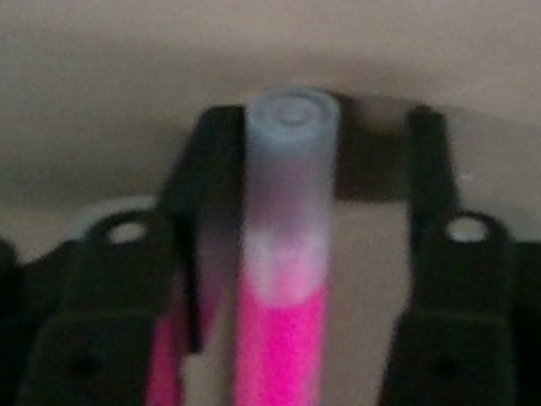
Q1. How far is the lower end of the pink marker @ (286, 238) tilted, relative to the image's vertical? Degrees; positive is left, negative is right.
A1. 3

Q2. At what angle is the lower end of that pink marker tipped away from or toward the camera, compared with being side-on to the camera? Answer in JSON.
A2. {"direction": "away", "degrees": 40}

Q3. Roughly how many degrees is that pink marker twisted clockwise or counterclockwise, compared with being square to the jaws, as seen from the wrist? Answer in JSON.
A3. {"direction": "clockwise", "degrees": 5}

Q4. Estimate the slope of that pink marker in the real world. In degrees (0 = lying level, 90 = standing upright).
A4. 2°.

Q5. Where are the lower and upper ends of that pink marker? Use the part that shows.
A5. (278, 405) and (293, 91)

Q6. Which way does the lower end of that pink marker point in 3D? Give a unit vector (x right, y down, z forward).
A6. x=-0.02, y=0.80, z=0.61

